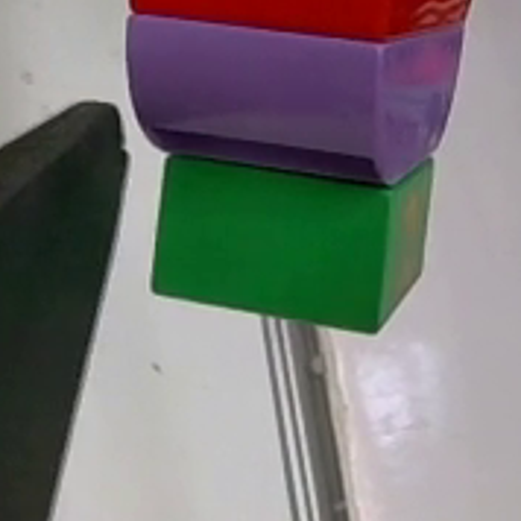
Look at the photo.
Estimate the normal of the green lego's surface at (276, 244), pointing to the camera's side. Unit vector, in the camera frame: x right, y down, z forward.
[-0.31, 0.24, -0.92]
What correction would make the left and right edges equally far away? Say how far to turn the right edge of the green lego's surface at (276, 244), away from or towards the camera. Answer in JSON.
{"turn": "away", "degrees": 18}
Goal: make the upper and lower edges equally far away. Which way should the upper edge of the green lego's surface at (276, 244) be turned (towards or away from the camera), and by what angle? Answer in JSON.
{"turn": "away", "degrees": 14}
